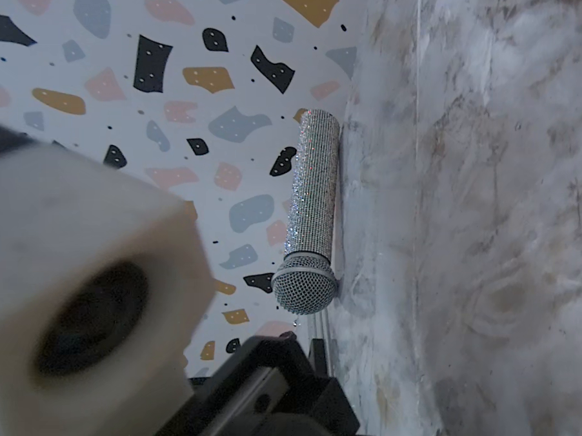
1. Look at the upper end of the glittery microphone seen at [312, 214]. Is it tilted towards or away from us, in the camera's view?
away
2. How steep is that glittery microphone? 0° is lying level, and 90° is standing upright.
3°
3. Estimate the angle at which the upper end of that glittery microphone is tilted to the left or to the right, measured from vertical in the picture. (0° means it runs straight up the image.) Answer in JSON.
{"direction": "right", "degrees": 6}
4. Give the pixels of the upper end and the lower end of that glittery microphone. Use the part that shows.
[323, 111] and [302, 314]
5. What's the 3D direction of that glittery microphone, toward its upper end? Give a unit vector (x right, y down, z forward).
x=0.12, y=-0.78, z=0.62
